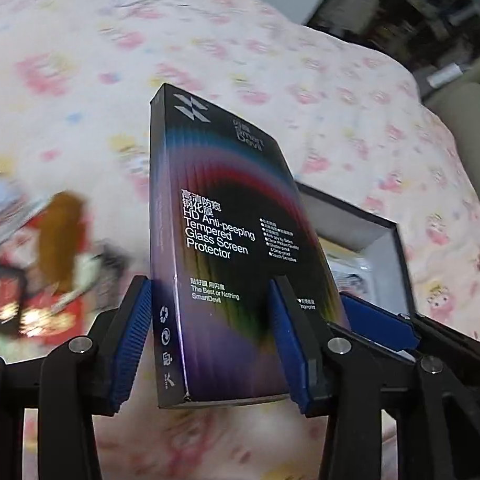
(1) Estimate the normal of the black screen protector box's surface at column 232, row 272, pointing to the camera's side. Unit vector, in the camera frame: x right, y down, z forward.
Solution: (0.60, -0.45, -0.66)
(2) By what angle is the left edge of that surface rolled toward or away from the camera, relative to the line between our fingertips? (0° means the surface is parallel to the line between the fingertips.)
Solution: 31° toward the camera
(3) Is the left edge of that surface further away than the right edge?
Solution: No
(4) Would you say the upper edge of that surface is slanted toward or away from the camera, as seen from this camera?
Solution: Away from the camera
